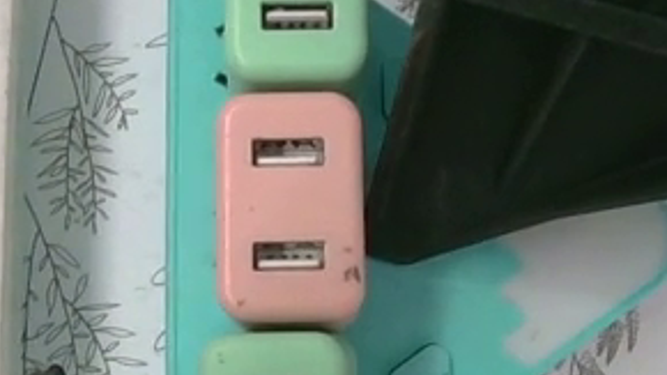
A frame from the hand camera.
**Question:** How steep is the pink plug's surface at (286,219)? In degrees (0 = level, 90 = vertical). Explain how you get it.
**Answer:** Normal (right, down, forward): x=-0.01, y=-0.11, z=-0.99
Up: x=0.25, y=-0.19, z=-0.95
Result: 16°.

